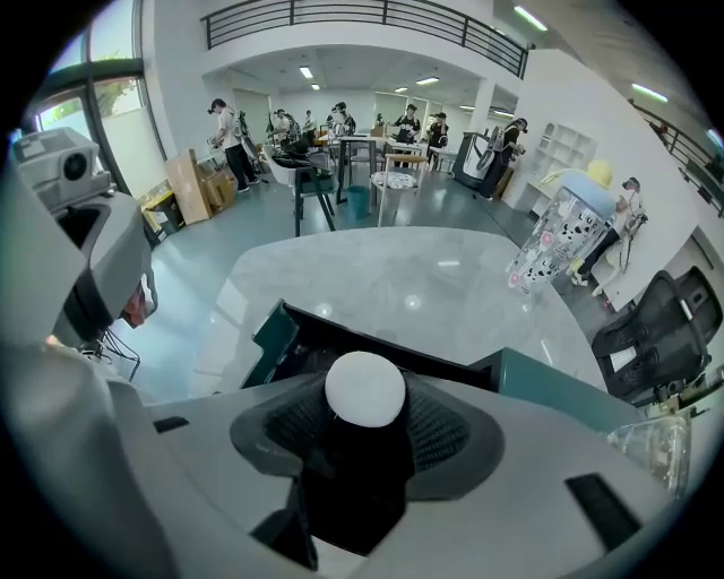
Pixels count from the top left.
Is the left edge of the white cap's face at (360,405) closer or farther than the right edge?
Farther
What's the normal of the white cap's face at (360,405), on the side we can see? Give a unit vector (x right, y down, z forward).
(-0.13, -0.41, -0.90)
